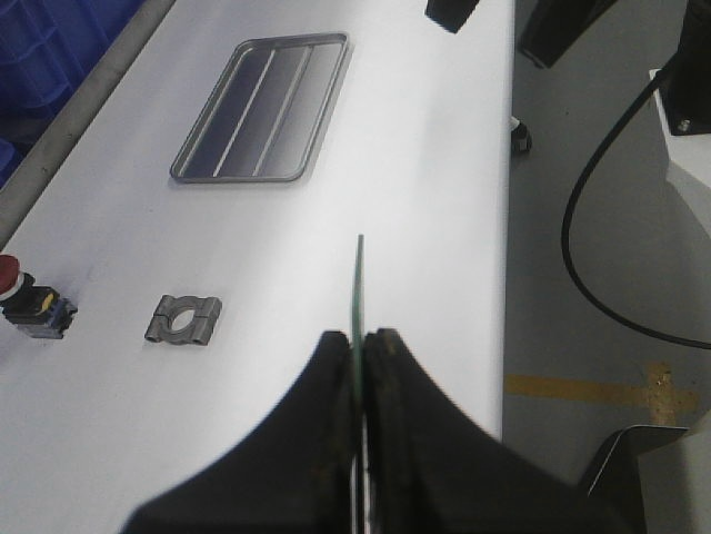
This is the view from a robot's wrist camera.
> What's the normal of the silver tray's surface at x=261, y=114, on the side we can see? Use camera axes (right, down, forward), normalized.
(-0.21, -0.57, -0.80)
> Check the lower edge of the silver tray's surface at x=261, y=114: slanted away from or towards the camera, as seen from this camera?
towards
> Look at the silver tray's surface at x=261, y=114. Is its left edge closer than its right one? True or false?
false
